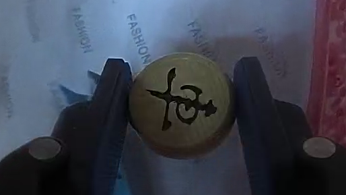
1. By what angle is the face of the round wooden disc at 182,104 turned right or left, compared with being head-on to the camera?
7° left
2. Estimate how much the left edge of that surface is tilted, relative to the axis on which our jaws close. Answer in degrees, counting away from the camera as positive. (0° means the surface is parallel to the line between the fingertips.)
7
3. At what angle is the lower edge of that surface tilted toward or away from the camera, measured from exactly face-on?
13° toward
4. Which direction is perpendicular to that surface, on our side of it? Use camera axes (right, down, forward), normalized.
[-0.14, -0.24, -0.96]
